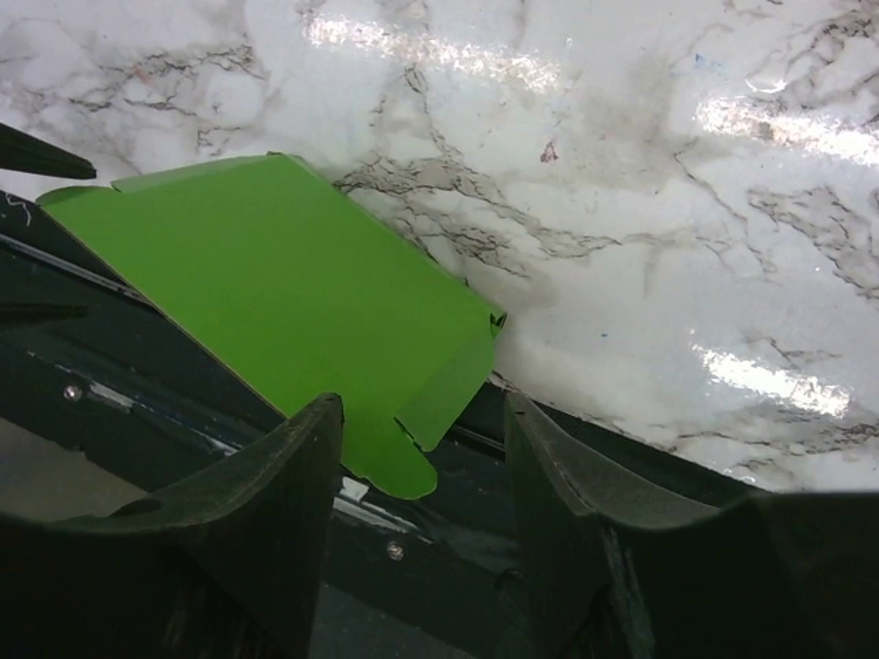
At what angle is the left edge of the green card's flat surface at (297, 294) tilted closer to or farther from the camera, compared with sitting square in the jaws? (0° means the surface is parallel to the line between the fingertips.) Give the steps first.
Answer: Normal (right, down, forward): x=0.46, y=-0.67, z=-0.59
Line between the fingertips: x=1.00, y=-0.01, z=-0.01
Result: closer by 28°
